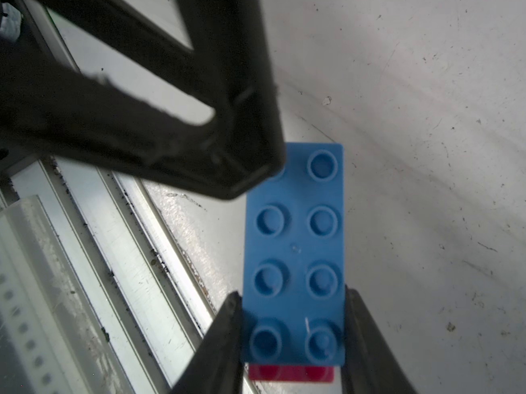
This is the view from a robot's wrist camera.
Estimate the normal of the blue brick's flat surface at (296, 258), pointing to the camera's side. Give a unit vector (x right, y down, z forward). x=-0.10, y=-0.04, z=-0.99
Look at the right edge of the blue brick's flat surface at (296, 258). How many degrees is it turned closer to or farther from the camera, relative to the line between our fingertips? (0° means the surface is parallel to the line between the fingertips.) farther by 1°
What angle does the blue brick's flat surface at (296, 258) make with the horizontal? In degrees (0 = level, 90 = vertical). 1°
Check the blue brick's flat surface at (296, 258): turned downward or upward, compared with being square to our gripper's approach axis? up
